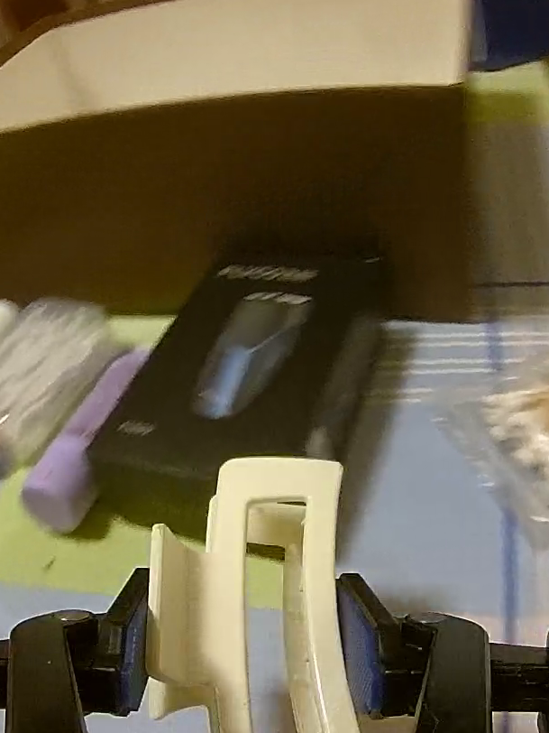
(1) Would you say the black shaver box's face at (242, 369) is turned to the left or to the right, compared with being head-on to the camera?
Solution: Left
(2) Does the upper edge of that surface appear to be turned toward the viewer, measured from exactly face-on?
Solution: No
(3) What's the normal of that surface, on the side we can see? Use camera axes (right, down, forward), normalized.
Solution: (-0.18, -0.71, -0.68)
